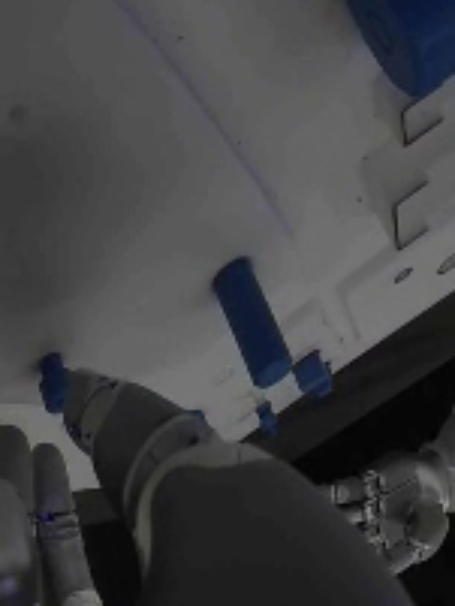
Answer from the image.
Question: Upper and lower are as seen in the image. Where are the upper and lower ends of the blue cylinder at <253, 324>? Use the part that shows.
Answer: <227, 266> and <278, 382>

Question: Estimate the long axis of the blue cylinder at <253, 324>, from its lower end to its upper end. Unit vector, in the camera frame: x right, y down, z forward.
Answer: (-0.43, -0.80, 0.42)

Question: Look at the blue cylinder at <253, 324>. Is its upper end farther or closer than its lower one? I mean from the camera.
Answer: Farther

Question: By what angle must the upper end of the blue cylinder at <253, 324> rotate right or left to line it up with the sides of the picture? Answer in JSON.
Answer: {"turn": "right", "degrees": 24}

